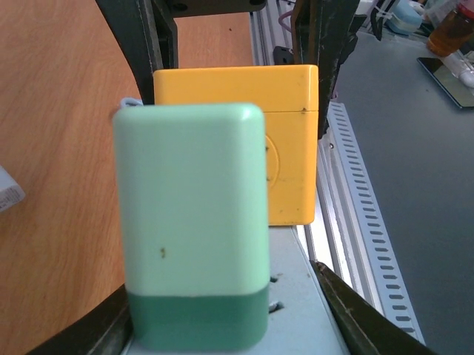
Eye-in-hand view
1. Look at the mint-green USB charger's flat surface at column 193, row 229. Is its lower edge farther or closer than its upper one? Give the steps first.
Normal (right, down, forward): x=0.00, y=0.12, z=-0.99
Result: Farther
